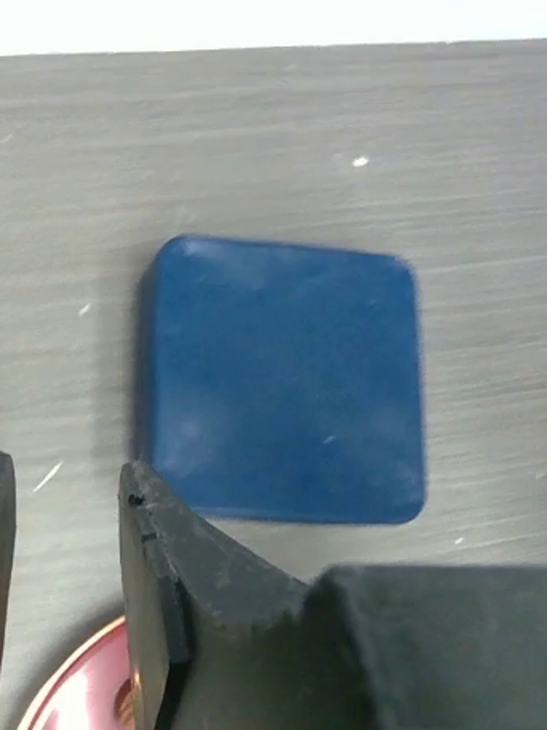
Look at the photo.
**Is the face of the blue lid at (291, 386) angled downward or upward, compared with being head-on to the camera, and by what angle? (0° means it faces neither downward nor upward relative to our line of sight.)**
10° upward

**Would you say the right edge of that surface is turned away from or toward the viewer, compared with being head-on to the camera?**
Away from the viewer

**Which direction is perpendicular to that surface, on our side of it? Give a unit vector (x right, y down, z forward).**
x=0.39, y=-0.19, z=-0.90

